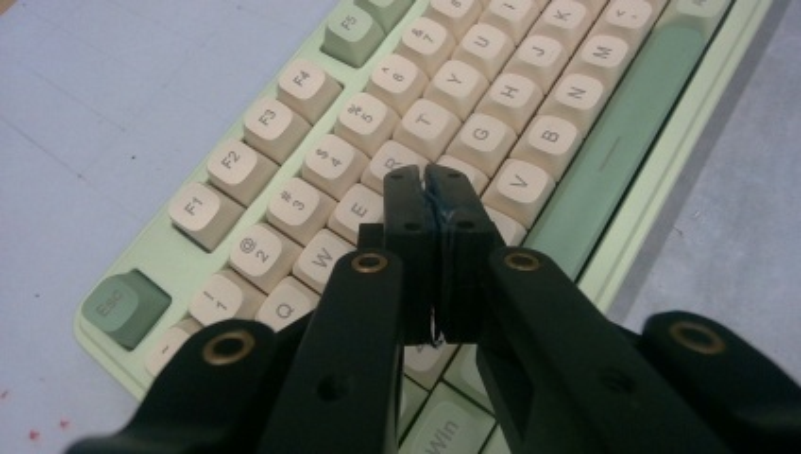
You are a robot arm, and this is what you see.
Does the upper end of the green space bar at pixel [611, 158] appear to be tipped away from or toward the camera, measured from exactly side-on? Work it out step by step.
Ends: upper [687, 28]; lower [549, 264]
Axis, lower to upper (right, down, forward): [0.56, -0.80, 0.21]
Result: Away.
